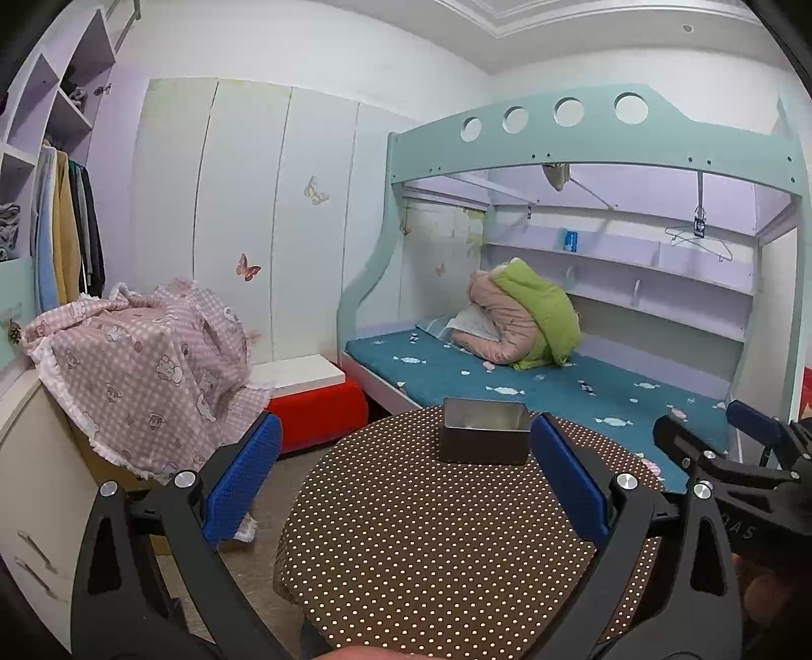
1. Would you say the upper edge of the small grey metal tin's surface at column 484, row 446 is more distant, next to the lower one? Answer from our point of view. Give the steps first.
Normal (right, down, forward): x=-0.12, y=0.27, z=-0.95
Result: no
